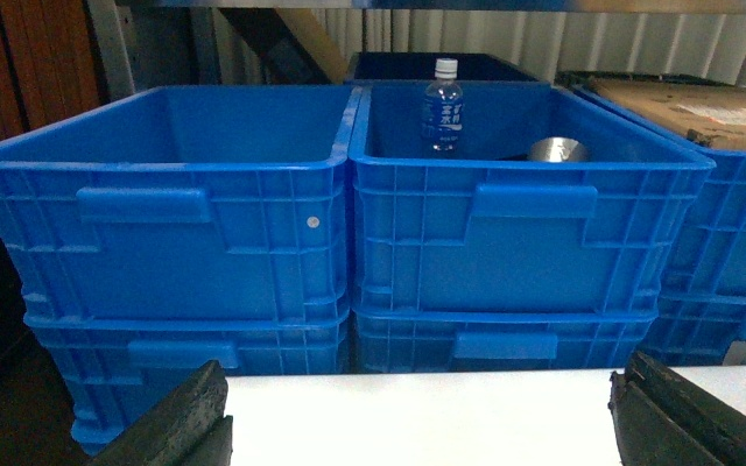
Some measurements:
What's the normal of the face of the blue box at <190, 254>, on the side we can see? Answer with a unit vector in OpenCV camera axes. [-0.01, 0.45, -0.89]
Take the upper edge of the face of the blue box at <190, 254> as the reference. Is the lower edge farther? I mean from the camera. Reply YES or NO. YES
